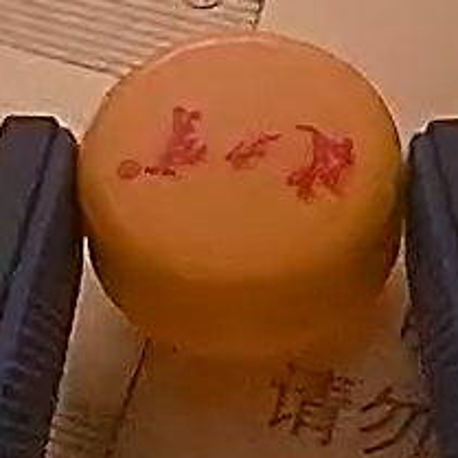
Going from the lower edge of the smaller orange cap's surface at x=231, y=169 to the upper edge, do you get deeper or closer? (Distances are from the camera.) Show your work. Normal (right, down, forward): [-0.03, -0.48, -0.88]
Result: deeper
